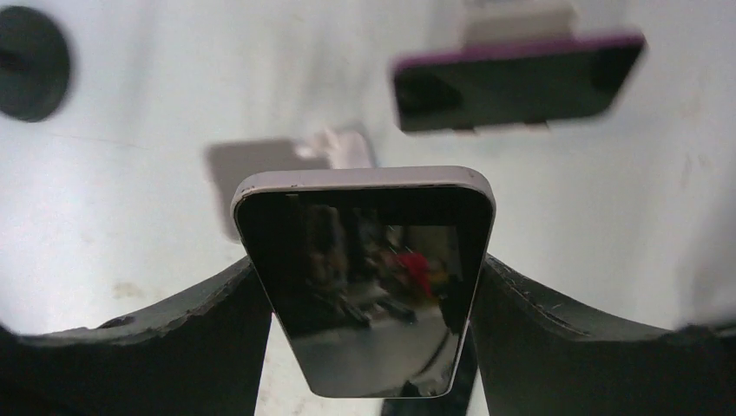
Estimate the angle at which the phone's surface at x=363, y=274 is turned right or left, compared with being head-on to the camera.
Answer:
1° left
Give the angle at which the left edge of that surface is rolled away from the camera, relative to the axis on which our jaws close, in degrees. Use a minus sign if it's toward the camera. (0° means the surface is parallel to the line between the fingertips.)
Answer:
0
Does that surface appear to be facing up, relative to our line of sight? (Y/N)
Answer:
N
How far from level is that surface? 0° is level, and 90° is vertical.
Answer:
38°
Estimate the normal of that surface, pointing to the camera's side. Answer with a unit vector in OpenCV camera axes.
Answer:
(0.00, 0.65, -0.76)
